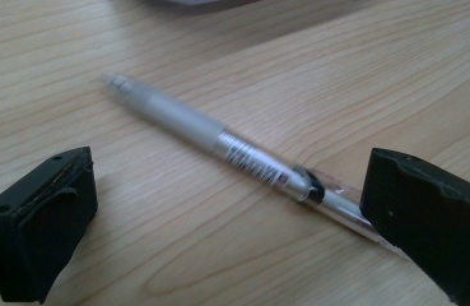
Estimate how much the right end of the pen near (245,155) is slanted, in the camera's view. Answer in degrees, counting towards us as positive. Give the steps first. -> Ends: right (410,248); left (105,77)
Axis, left to right (right, down, forward): (0.87, 0.49, 0.02)
Result: -4
